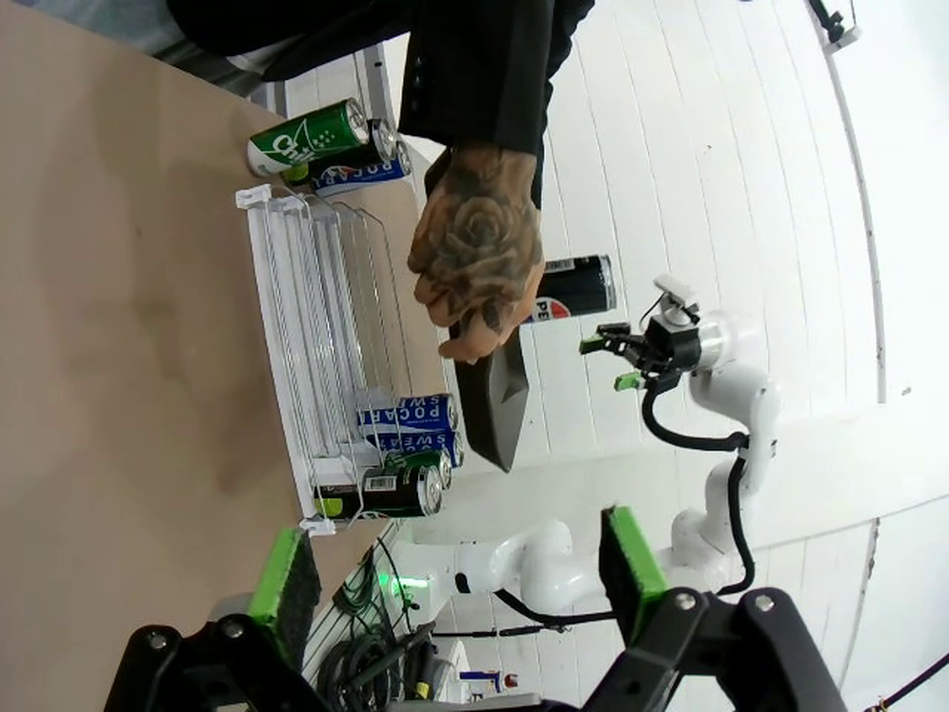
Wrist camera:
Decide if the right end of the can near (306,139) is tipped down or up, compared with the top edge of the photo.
up
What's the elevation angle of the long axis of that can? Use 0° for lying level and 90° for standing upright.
85 degrees
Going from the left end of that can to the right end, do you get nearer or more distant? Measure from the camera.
nearer
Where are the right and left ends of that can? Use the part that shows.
(363,116) and (248,163)
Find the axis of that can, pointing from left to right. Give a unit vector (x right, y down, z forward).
[0.94, -0.18, -0.27]
